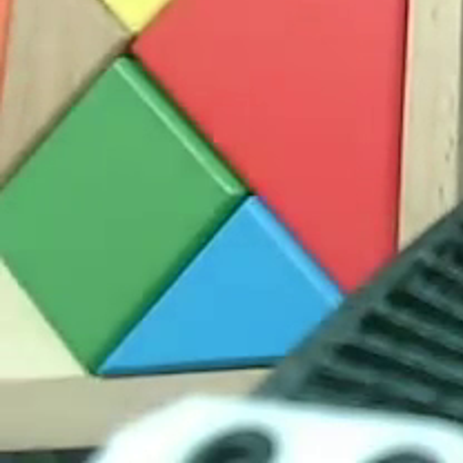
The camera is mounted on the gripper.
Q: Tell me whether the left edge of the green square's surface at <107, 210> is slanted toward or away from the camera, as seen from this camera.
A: Away.
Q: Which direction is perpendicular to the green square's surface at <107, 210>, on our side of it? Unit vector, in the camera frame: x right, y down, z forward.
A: (-0.60, -0.05, -0.80)
